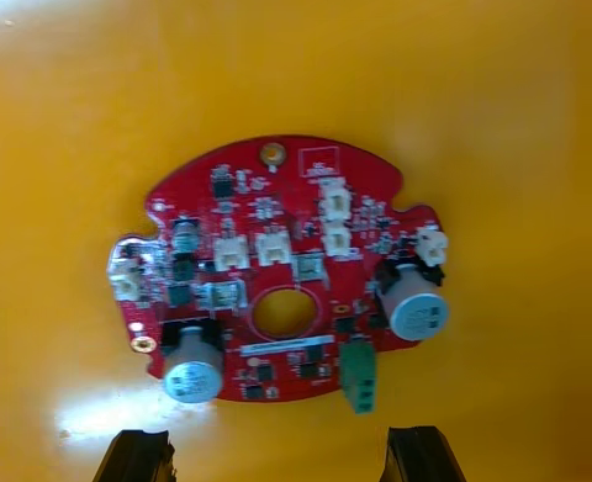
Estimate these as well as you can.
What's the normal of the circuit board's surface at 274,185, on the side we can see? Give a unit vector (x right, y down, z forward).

x=0.13, y=0.50, z=-0.85

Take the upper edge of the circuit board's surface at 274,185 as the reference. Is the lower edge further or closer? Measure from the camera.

further

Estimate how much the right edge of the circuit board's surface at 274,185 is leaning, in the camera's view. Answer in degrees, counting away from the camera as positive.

5

